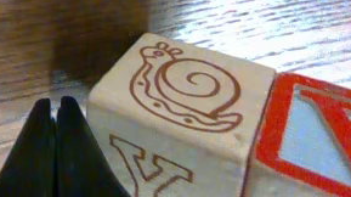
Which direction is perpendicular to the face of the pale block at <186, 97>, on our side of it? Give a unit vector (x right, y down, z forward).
[0.15, -0.72, -0.68]
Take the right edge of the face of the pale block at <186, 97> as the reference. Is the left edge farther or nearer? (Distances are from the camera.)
nearer
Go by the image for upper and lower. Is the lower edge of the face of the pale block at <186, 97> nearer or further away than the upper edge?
nearer
